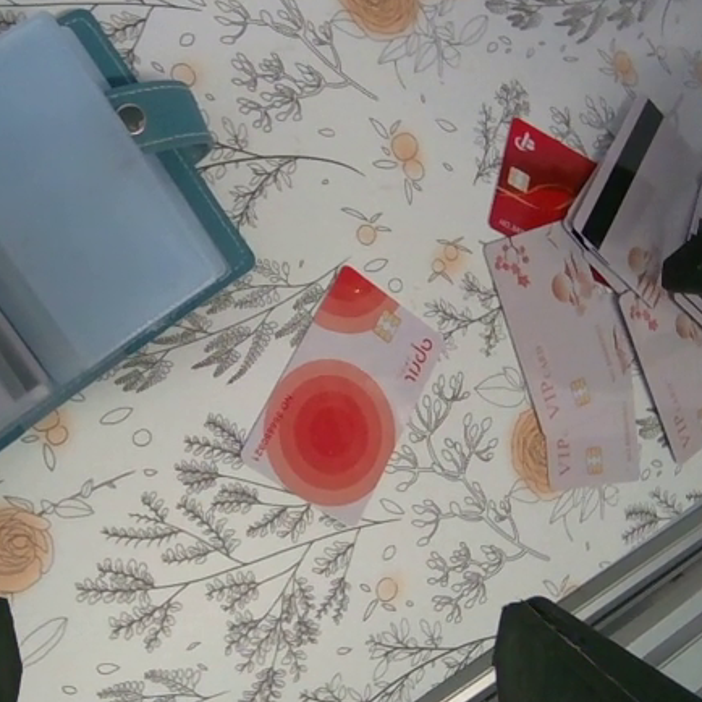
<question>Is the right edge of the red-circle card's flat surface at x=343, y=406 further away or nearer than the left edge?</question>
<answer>further away</answer>
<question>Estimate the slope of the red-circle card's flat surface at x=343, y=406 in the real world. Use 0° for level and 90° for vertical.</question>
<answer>0°</answer>
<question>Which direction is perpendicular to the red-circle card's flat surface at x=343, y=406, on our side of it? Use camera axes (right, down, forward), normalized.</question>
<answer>[0.49, -0.11, -0.86]</answer>
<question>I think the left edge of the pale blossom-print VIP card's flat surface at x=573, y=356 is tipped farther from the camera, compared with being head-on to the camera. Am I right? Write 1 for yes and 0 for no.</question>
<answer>0</answer>
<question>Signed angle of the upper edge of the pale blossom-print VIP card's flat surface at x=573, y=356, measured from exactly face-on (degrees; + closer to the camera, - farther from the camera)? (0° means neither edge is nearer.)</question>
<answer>-8</answer>
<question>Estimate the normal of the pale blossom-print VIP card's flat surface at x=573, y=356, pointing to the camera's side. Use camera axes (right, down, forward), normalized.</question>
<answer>[0.49, -0.10, -0.86]</answer>
